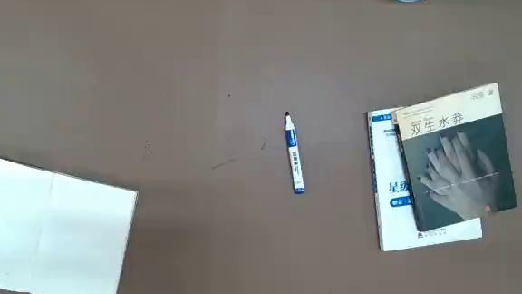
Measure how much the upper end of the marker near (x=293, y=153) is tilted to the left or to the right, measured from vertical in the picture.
10 degrees left
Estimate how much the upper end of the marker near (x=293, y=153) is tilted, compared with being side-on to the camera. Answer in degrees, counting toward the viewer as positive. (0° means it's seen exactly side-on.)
3
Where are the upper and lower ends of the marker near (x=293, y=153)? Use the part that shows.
(x=286, y=112) and (x=300, y=193)
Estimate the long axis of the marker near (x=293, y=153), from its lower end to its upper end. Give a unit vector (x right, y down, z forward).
(-0.18, -0.98, -0.02)
